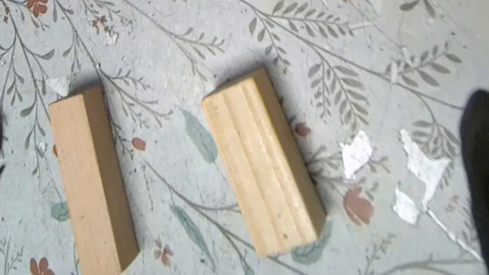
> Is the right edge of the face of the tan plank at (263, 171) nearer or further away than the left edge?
Nearer
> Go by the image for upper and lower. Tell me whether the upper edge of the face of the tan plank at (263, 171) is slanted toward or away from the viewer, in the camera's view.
Toward
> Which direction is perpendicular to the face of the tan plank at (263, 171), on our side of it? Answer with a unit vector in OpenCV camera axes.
x=-0.40, y=0.37, z=-0.84
